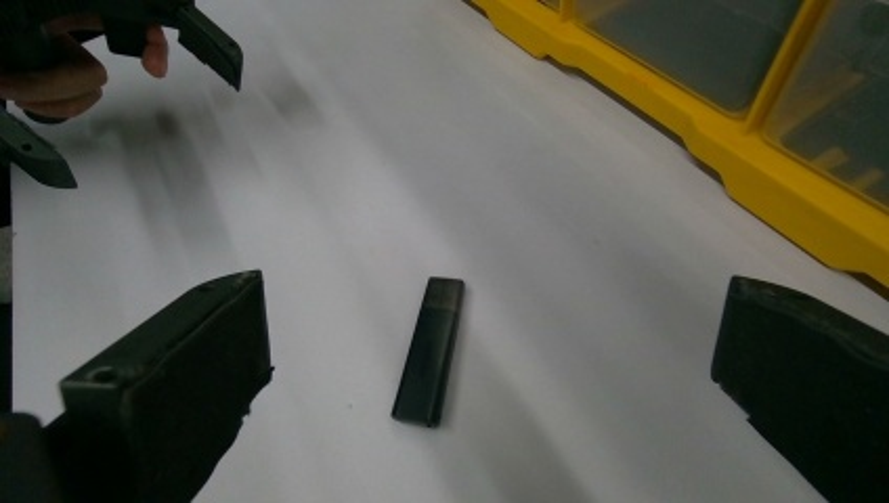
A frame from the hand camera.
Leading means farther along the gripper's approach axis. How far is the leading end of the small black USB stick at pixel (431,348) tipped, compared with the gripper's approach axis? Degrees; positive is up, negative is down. 39
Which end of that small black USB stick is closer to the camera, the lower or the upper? The lower end.
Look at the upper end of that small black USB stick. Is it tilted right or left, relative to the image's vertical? Right.
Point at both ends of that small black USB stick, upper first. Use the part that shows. (448,277) and (414,423)
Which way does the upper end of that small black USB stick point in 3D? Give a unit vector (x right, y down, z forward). [0.20, -0.82, 0.54]
